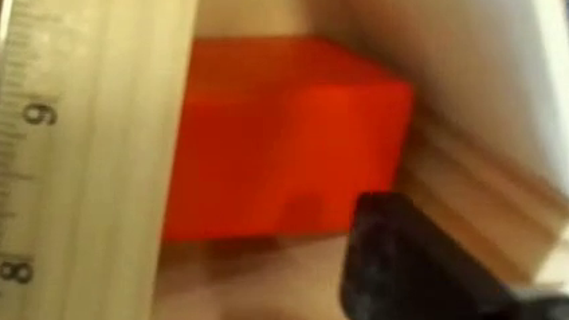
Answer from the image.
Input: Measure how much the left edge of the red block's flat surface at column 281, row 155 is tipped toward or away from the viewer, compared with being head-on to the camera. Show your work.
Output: Normal (right, down, forward): x=0.43, y=0.40, z=-0.81
Result: Toward the viewer by 28 degrees
